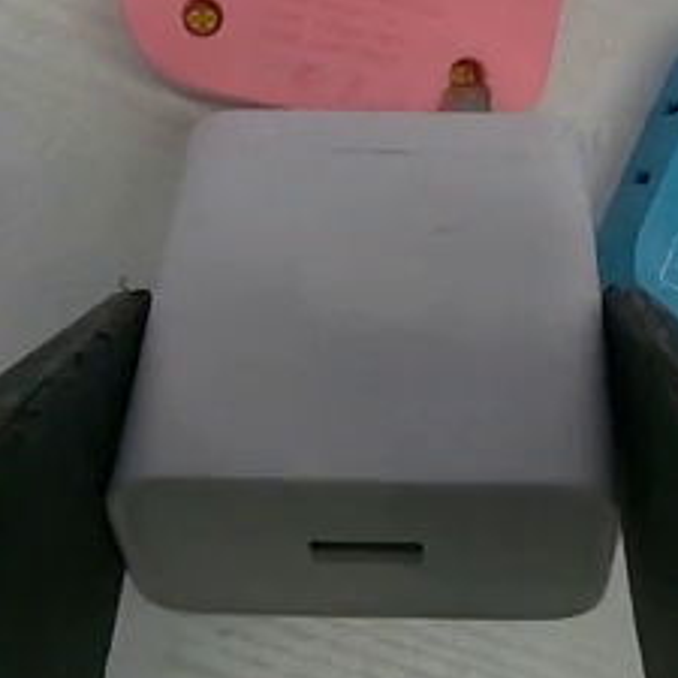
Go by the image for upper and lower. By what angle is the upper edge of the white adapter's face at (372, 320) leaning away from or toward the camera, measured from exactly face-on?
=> away by 32°
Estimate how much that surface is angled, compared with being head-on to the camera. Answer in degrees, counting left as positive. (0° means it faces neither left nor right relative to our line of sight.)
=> 2
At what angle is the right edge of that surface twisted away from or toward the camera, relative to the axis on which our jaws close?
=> 0°
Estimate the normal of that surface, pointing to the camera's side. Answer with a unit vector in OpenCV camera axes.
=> [-0.05, -0.51, -0.86]
